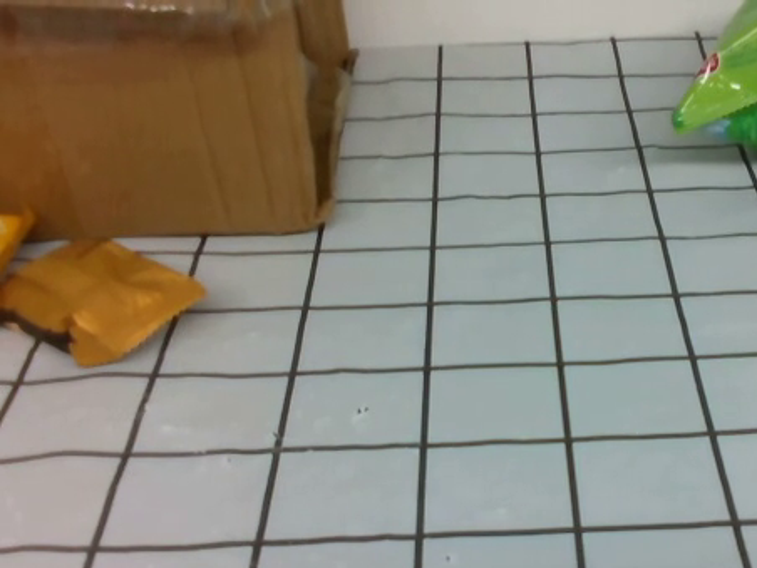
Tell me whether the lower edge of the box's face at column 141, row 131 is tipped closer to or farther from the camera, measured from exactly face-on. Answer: Farther
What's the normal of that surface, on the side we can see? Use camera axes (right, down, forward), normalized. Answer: [-0.05, 0.69, -0.72]
